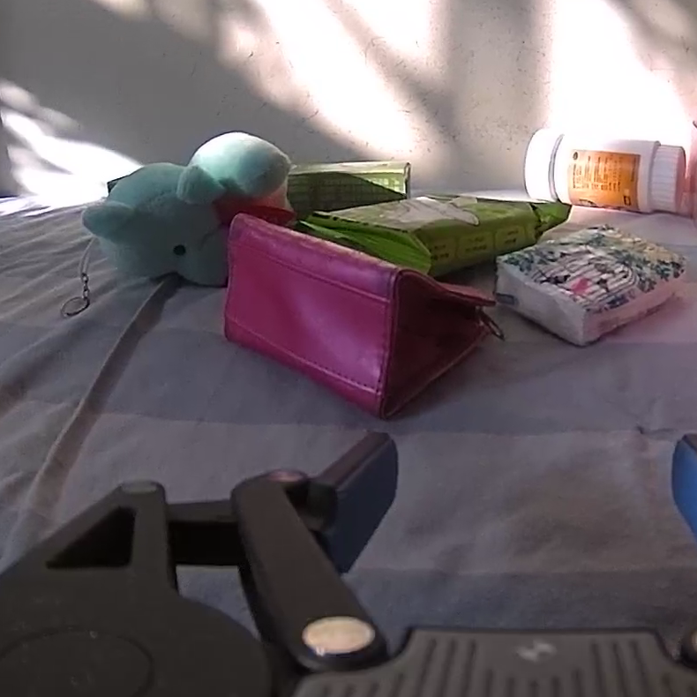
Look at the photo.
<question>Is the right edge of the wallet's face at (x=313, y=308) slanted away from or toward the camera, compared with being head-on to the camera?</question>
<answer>Toward the camera</answer>
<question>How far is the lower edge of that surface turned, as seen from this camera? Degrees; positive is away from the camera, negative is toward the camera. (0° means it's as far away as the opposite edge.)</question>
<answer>6</answer>
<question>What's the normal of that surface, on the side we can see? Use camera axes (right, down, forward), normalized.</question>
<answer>[-0.72, 0.11, -0.68]</answer>
